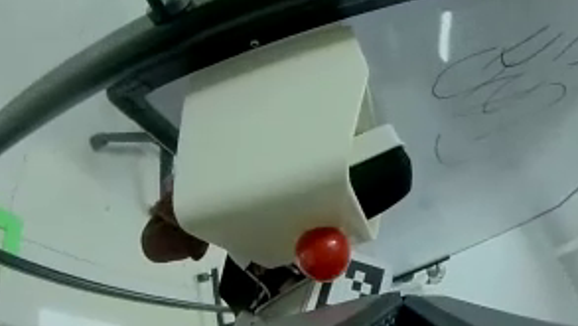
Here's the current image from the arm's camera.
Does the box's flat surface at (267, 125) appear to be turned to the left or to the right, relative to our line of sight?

To the left

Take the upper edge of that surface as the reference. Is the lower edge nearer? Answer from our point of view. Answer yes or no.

Yes

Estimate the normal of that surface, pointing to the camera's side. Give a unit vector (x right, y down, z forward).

[-0.35, -0.41, -0.84]

